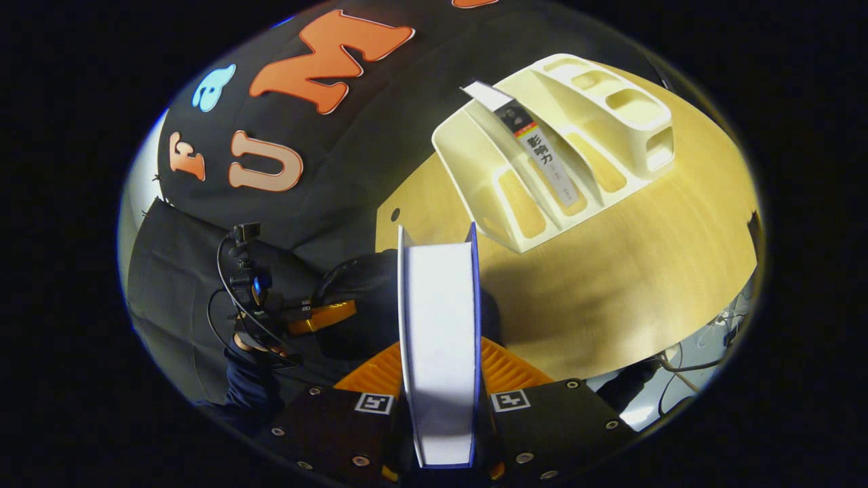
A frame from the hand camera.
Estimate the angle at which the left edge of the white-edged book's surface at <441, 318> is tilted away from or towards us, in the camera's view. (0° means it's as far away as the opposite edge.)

2° away from us

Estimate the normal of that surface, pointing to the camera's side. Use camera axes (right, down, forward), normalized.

x=-0.07, y=-0.31, z=-0.95

